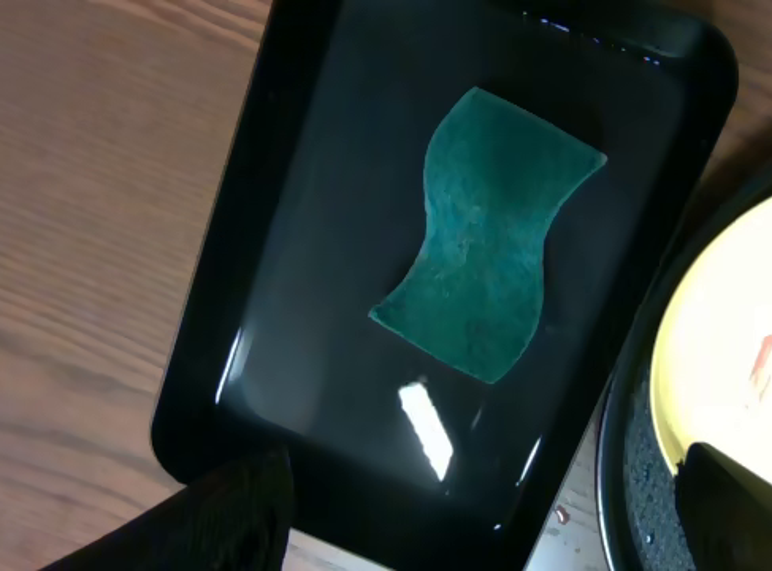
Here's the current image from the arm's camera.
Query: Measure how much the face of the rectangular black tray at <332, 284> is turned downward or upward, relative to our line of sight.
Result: Downward by 8°
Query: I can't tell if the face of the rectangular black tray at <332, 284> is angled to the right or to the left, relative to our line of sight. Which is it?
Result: To the left
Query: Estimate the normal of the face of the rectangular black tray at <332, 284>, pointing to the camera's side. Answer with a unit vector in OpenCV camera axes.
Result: x=-0.26, y=0.14, z=-0.96
